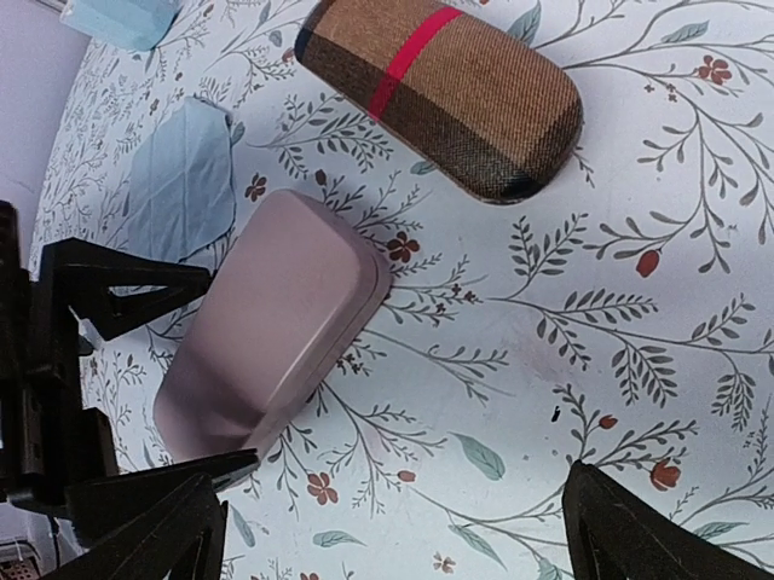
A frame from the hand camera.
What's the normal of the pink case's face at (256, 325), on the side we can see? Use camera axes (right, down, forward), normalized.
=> [-0.44, -0.10, -0.89]
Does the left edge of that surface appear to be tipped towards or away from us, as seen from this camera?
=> Away from us
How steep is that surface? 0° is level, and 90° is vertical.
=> 2 degrees
